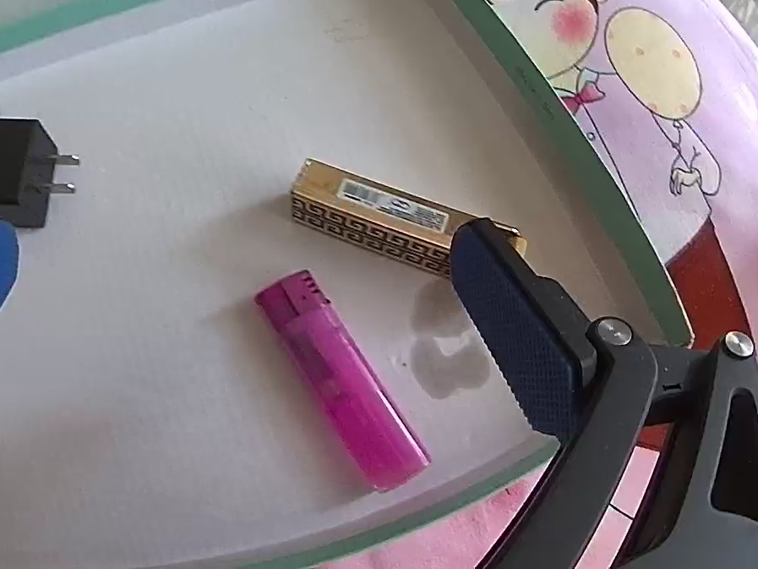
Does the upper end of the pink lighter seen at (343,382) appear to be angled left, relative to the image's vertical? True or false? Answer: True.
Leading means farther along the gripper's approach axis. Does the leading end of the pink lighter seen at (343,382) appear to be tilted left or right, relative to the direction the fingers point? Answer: Left.
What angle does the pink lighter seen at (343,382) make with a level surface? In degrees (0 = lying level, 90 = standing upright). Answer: 3 deg.
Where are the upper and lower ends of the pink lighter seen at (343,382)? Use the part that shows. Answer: (280,280) and (406,481)
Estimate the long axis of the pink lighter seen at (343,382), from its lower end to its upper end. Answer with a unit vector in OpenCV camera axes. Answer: [-0.55, -0.83, 0.09]
